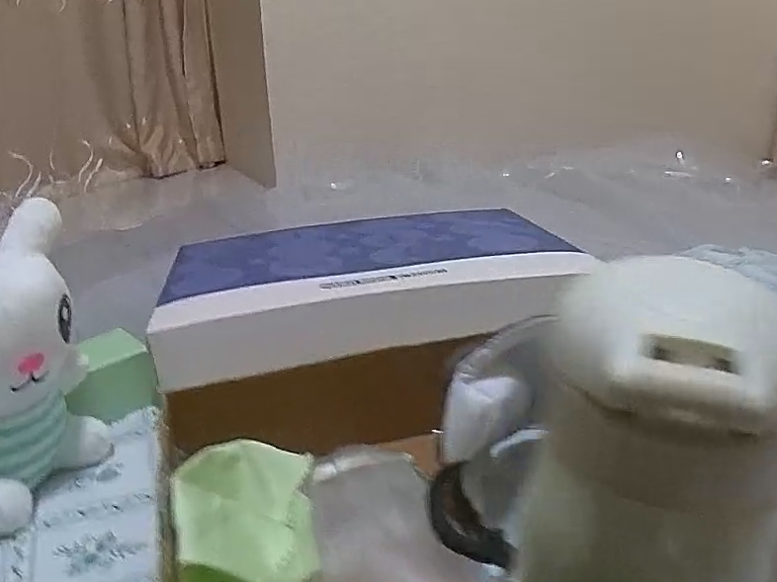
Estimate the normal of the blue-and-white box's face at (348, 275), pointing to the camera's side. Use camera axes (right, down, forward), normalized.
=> [-0.06, -0.95, -0.32]
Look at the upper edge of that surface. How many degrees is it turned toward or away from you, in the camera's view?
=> Away by 73 degrees.
